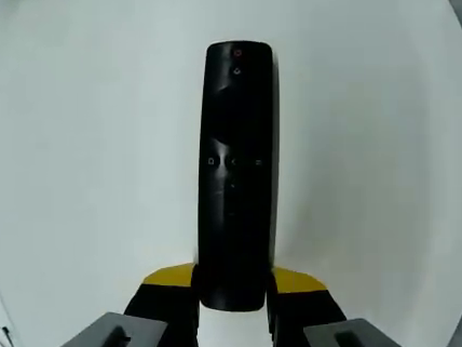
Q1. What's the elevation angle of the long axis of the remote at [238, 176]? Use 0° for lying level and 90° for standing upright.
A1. 2 degrees

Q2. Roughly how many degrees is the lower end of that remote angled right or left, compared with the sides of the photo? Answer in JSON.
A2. {"direction": "left", "degrees": 3}

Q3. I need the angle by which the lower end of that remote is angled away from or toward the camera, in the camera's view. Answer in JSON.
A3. {"direction": "away", "degrees": 1}

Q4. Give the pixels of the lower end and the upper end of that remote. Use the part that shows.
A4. [232, 311] and [244, 41]

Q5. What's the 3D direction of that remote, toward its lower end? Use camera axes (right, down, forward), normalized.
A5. [-0.05, 1.00, 0.00]

